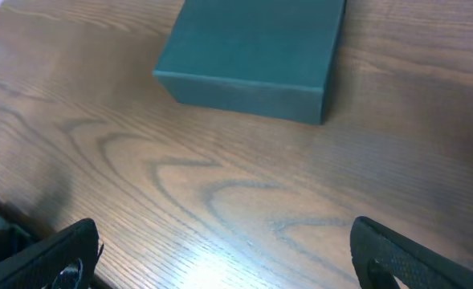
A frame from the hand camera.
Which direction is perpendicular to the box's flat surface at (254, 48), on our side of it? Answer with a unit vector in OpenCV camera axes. (-0.25, -0.33, -0.91)
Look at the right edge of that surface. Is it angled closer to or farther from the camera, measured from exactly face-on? closer
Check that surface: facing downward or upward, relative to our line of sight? up
